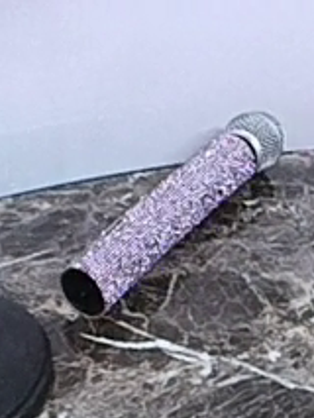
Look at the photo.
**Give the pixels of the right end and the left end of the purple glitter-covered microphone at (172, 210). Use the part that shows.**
(278, 124) and (72, 304)

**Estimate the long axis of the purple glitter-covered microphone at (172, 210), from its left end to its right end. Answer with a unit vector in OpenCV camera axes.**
[0.56, -0.47, 0.68]

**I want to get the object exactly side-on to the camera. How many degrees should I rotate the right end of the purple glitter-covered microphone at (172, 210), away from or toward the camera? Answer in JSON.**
{"turn": "toward", "degrees": 45}

